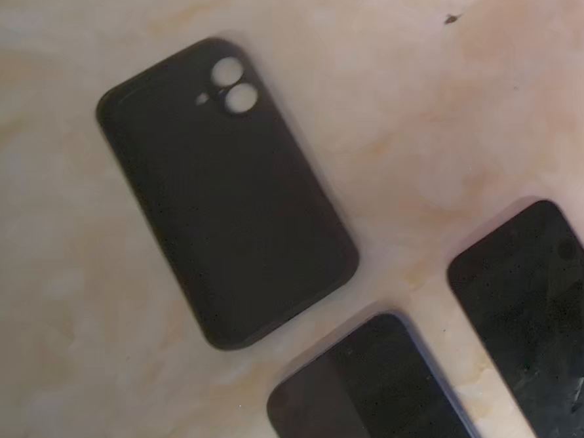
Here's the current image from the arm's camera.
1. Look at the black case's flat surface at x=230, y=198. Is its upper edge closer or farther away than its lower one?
Farther away.
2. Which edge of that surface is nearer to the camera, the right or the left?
Right.
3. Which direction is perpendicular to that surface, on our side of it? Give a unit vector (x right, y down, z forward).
(-0.47, -0.13, -0.87)
